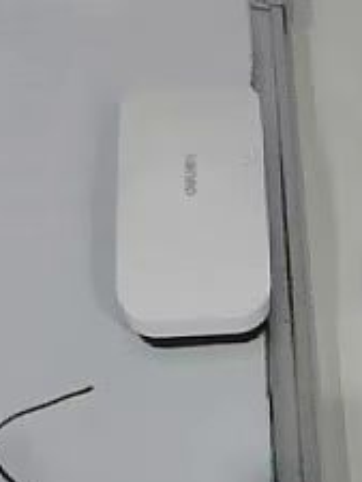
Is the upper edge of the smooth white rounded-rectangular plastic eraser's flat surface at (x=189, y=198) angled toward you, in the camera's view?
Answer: nope
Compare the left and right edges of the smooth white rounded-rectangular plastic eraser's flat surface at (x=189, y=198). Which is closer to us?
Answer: right
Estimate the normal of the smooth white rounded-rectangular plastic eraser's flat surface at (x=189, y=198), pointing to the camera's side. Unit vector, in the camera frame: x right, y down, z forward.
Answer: (-0.13, -0.67, -0.74)
